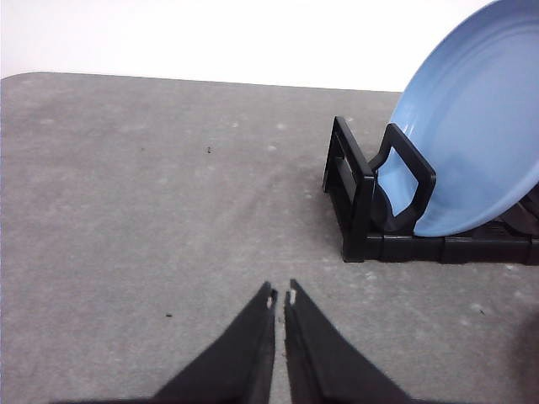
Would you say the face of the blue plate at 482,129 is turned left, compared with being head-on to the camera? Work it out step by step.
Normal (right, down, forward): [-0.93, -0.30, -0.21]
Result: yes
